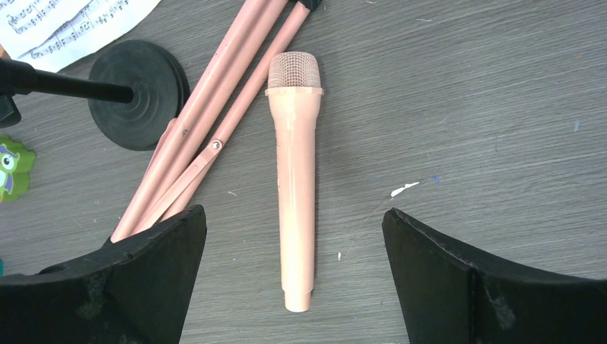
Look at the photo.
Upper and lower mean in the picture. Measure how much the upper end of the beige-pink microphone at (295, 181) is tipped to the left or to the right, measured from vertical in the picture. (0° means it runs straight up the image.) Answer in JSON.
{"direction": "left", "degrees": 1}
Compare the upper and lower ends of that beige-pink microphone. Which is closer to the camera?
The upper end.
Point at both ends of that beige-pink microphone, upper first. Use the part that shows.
(293, 51) and (298, 312)
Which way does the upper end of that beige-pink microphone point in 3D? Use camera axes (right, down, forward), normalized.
[-0.01, -0.98, -0.20]
